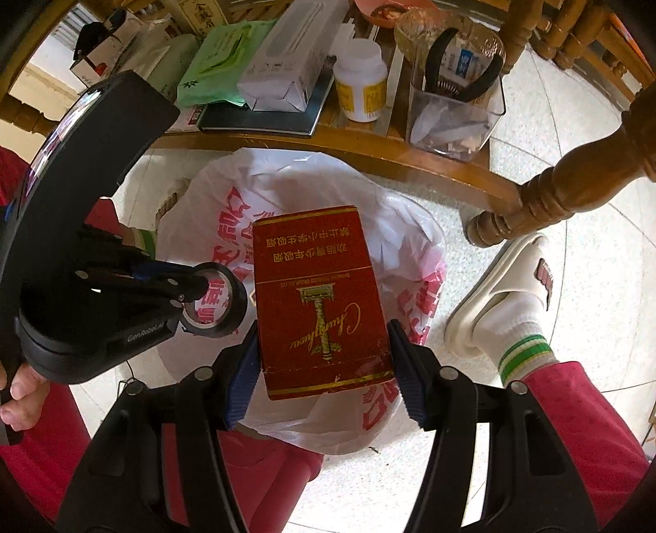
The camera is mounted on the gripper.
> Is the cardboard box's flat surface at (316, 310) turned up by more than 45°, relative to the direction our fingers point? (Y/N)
N
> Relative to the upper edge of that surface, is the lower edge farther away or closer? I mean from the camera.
closer
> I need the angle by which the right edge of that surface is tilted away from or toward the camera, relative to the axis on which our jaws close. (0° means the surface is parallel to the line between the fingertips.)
0°
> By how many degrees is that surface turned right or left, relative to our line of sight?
3° left
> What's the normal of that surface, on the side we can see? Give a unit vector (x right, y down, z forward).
x=0.00, y=-0.36, z=-0.93
